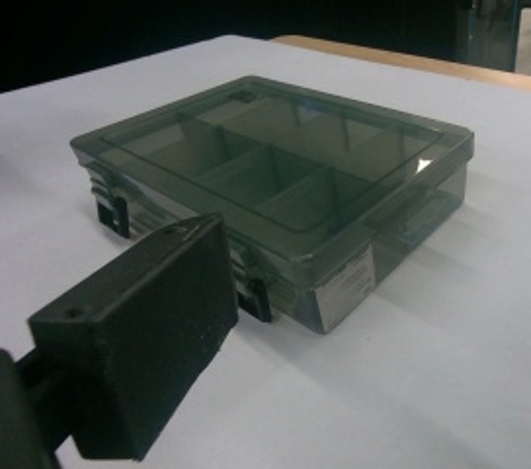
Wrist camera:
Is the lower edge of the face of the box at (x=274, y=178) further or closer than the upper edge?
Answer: Closer.
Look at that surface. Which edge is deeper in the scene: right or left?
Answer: The left edge.
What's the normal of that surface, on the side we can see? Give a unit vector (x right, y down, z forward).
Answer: [-0.20, -0.81, -0.55]
